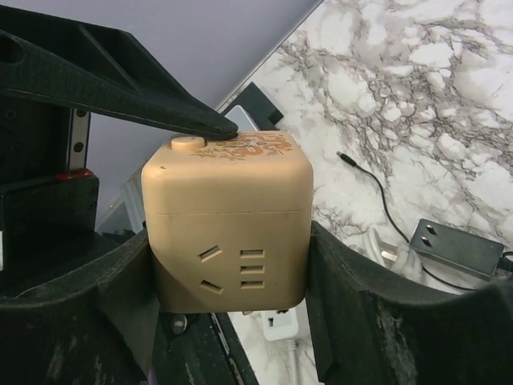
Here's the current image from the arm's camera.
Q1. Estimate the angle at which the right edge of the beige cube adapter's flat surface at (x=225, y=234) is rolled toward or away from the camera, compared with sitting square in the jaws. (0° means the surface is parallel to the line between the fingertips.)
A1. Away from the camera by 4 deg.

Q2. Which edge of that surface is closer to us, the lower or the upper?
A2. The upper edge.

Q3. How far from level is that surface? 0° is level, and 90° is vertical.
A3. 58 deg.

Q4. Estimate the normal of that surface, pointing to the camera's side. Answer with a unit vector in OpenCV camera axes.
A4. (0.07, 0.37, -0.92)

